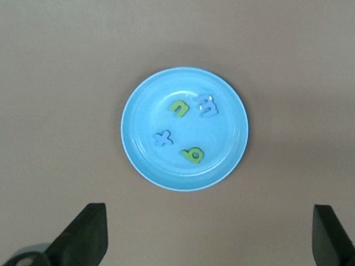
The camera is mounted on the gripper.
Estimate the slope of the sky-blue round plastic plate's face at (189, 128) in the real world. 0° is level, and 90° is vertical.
0°

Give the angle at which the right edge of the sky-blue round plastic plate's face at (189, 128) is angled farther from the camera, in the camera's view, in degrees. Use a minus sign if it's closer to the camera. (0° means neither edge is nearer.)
-4

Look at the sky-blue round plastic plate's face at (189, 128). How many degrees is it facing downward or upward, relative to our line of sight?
Down by 12°

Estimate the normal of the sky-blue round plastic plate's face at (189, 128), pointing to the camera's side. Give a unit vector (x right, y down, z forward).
x=-0.10, y=0.23, z=-0.97

